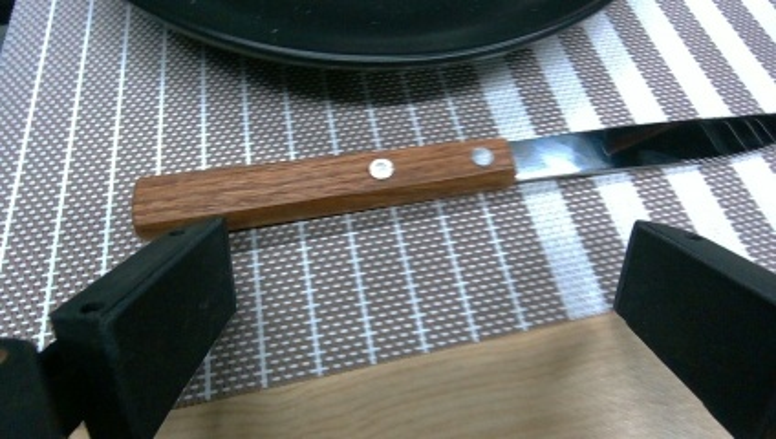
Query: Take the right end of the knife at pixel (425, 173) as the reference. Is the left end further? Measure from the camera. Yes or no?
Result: no
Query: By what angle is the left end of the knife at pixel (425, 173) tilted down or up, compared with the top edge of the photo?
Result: 7° down
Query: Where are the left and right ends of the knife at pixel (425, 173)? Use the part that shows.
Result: (131, 210) and (775, 130)
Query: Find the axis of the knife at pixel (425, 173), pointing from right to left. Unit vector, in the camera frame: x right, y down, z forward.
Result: x=-0.98, y=0.14, z=-0.17
